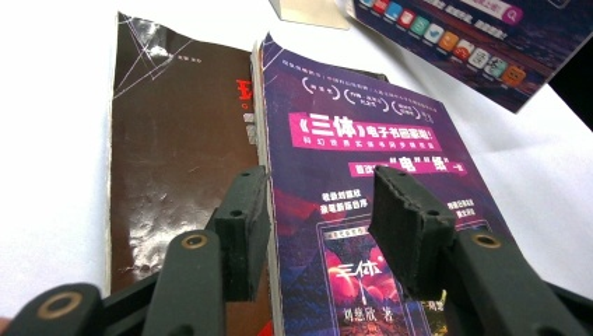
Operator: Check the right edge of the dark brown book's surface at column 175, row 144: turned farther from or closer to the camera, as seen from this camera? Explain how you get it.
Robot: Normal (right, down, forward): (0.43, -0.51, -0.74)
Result: Farther.
